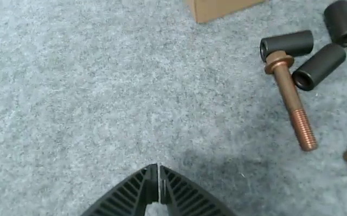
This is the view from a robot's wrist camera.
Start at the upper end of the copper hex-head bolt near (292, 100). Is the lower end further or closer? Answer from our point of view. closer
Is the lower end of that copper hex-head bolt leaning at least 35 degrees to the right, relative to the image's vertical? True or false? false
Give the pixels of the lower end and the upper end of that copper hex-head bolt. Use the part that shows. (309, 150) and (274, 51)
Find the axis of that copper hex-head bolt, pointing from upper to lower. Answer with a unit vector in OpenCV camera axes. [0.14, 0.89, -0.44]
